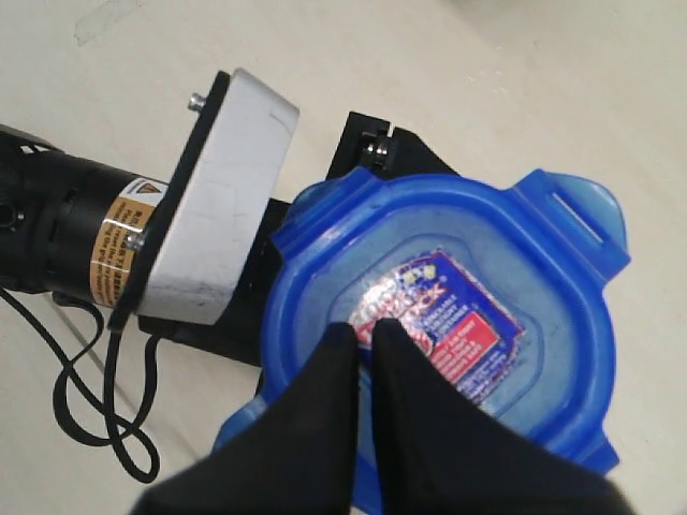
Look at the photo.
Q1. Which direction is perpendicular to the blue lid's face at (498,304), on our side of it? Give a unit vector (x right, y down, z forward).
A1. (-0.08, -0.22, -0.97)

